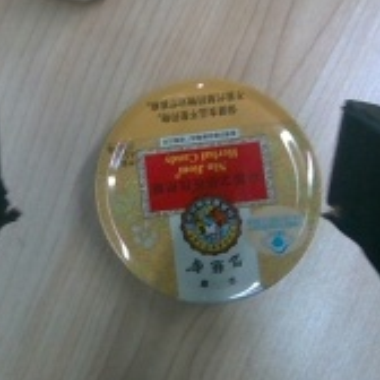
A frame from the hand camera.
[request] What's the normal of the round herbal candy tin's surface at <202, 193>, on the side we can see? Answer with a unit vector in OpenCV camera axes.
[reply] (0.01, -0.02, -1.00)
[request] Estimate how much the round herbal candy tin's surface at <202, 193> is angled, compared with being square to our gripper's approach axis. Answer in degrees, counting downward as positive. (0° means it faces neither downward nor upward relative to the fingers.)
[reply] -28
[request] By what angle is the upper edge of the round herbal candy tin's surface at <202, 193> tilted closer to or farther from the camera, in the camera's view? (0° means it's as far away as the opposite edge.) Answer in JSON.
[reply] {"direction": "farther", "degrees": 1}
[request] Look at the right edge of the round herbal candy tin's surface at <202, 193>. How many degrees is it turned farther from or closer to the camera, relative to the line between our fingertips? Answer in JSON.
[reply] {"direction": "closer", "degrees": 7}
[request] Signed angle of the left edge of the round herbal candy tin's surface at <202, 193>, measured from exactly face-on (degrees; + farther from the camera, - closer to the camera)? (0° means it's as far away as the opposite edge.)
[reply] -2
